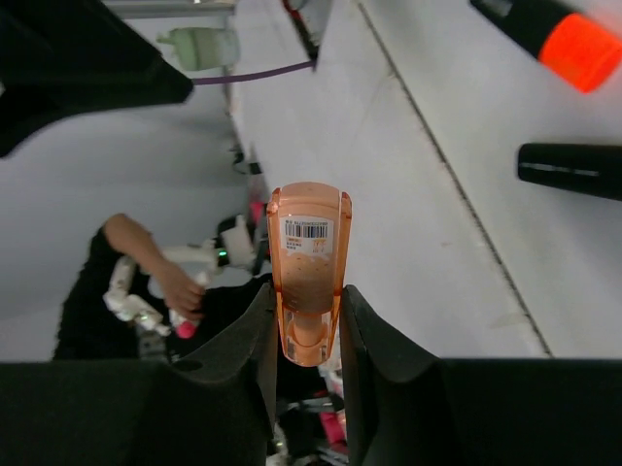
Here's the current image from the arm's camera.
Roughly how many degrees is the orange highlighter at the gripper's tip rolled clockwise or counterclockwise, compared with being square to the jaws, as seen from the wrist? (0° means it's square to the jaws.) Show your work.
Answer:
Ends: upper (312,182); lower (306,366)
Axis, lower to upper (right, down, forward): (0.03, -0.83, -0.56)
Fingers: (0.00, -0.75, 0.67)
Result: 2° clockwise
